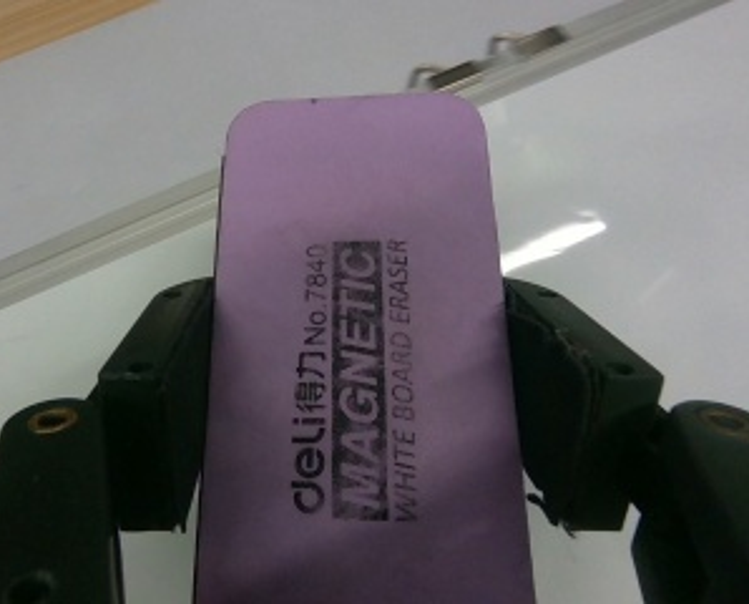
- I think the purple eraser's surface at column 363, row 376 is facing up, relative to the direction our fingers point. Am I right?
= yes
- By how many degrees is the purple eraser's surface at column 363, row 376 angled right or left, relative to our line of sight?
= right by 1 degree
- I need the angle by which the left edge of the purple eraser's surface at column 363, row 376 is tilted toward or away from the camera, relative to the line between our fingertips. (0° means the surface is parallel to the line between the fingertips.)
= away by 5 degrees
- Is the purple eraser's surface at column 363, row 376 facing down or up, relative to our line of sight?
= up
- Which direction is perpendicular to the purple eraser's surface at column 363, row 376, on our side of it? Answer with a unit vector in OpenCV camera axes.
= (0.04, -0.32, -0.95)
